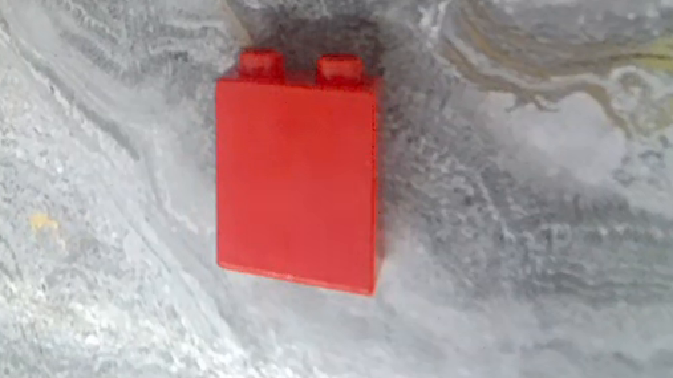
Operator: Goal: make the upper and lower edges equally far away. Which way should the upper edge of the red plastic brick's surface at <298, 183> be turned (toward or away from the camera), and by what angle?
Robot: Turn it away from the camera by 18 degrees.
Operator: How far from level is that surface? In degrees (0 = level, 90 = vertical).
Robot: 0 degrees.
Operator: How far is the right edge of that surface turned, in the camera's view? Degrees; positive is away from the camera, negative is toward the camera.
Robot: -13
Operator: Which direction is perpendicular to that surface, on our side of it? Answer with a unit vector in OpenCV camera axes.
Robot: [-0.18, 0.31, -0.93]
